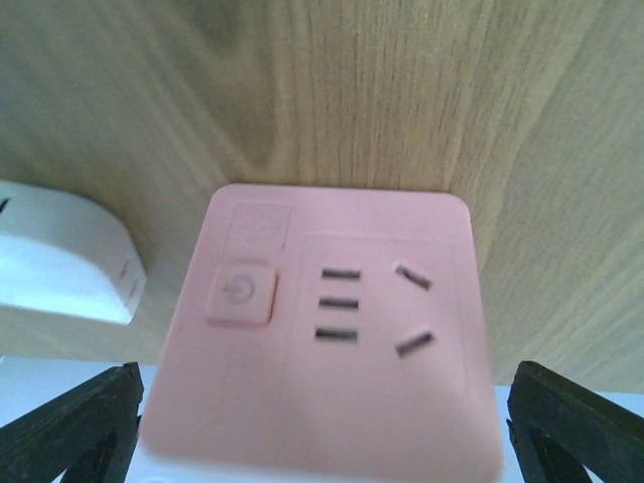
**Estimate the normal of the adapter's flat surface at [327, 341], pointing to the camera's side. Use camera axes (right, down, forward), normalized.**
(-0.02, -0.53, -0.85)

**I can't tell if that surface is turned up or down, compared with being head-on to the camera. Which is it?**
Up.

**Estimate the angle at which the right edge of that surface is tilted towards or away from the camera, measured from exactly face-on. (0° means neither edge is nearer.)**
0 degrees.

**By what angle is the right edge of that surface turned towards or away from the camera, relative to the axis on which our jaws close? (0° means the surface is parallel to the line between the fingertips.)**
0 degrees.

